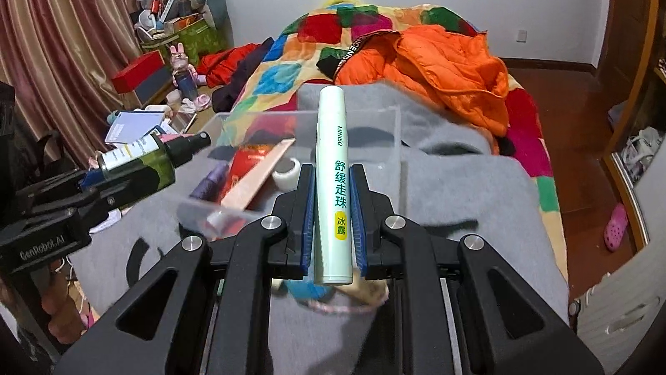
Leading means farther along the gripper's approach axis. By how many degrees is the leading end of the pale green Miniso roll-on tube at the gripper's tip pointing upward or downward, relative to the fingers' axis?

up by 32 deg

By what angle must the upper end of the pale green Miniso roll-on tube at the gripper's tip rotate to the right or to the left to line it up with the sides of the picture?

turn it right by 1 deg

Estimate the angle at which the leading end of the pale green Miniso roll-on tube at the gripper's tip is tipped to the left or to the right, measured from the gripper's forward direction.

left by 1 deg

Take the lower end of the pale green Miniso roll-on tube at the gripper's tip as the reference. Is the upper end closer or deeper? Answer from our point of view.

deeper

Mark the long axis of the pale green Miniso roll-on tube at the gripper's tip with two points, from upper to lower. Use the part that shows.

column 330, row 86 and column 334, row 285

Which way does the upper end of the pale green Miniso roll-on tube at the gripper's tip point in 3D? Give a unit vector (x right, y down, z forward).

(-0.02, -0.90, 0.44)

